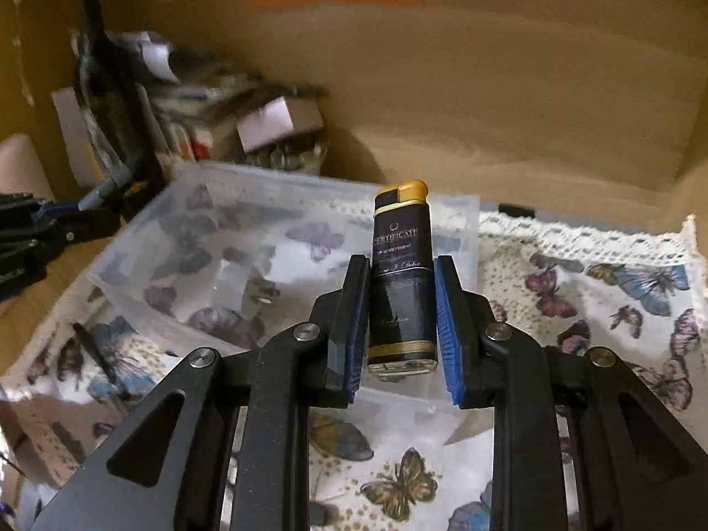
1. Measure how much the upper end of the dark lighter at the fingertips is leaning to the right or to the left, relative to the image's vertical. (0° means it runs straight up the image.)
Left by 1°.
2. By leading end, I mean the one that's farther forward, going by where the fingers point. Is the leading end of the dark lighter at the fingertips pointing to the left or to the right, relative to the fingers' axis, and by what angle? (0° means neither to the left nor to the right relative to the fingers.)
0°.
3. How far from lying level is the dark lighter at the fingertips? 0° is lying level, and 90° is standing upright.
8°.
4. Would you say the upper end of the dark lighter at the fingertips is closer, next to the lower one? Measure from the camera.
No.
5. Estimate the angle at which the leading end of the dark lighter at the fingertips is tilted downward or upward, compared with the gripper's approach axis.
Up by 28°.
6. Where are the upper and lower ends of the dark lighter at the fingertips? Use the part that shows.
column 400, row 180 and column 404, row 379
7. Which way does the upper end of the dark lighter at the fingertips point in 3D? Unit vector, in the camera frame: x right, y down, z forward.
x=0.07, y=-0.83, z=0.55
